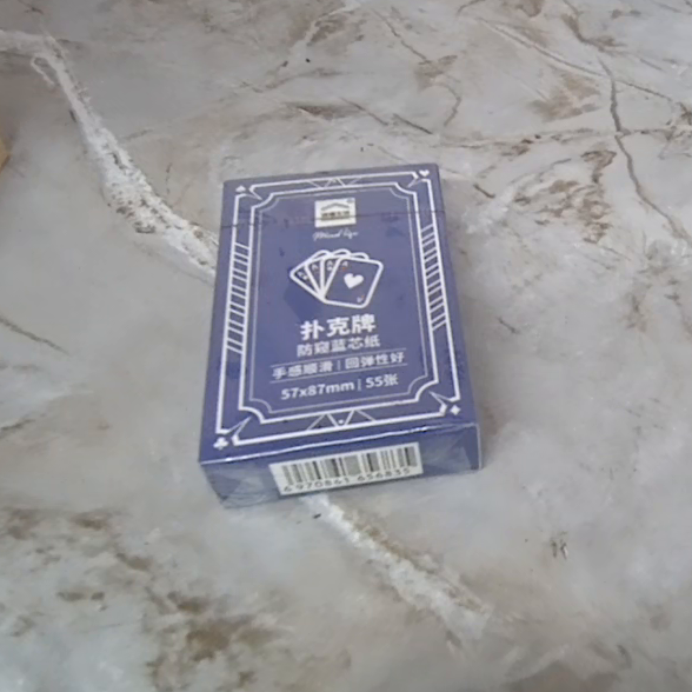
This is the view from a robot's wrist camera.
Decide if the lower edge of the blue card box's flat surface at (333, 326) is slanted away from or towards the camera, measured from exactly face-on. Towards the camera
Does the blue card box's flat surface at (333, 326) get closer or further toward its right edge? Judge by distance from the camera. Closer
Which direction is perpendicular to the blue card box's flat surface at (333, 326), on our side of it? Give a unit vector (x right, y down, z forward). (-0.16, -0.65, -0.74)
